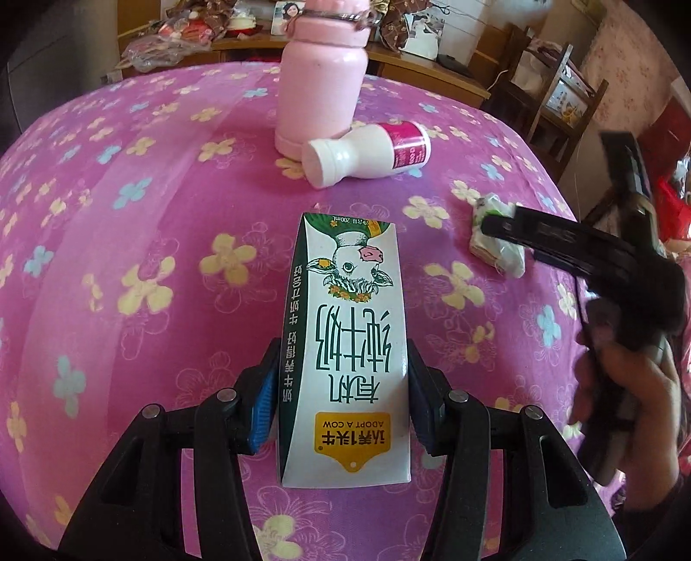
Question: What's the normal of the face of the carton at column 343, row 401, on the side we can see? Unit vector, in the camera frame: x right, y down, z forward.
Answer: [0.16, -0.41, -0.90]

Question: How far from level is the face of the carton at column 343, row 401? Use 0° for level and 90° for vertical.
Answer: 6 deg

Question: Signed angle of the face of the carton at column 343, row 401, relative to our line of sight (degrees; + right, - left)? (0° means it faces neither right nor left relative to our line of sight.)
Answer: 9

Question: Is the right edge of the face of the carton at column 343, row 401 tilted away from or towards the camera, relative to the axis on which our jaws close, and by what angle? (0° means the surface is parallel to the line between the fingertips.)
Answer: 8 deg away from the camera

